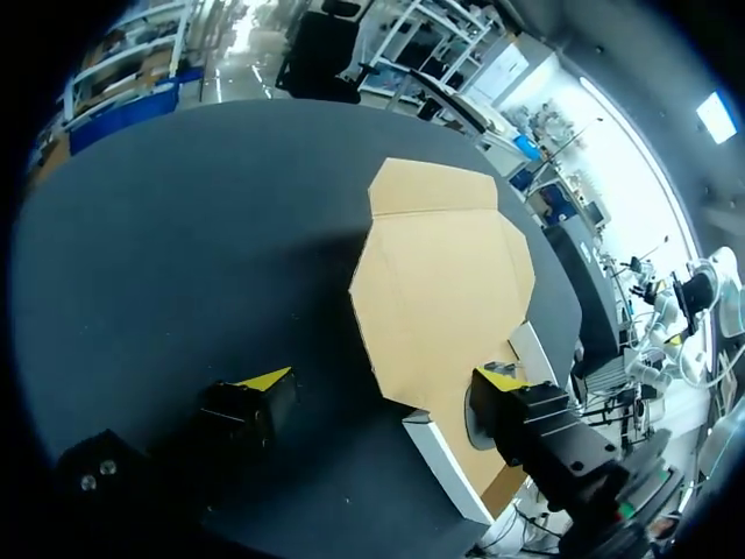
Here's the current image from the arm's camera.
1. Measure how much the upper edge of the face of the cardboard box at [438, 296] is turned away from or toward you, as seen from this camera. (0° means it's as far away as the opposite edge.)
7 degrees away from me.
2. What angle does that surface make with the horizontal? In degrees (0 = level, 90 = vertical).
21 degrees.
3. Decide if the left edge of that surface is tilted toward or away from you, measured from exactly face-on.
Toward me.
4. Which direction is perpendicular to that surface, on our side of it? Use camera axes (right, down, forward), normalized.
x=0.57, y=-0.13, z=-0.82
